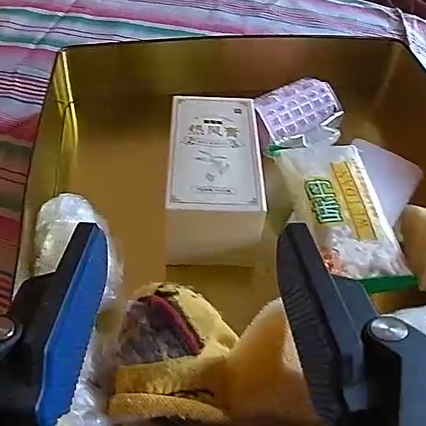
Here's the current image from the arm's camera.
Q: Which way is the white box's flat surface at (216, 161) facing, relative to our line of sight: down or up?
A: up
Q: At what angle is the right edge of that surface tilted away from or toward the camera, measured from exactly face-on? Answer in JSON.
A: {"direction": "away", "degrees": 5}
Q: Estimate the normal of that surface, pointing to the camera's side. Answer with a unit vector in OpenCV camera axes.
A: (0.06, -0.64, -0.77)
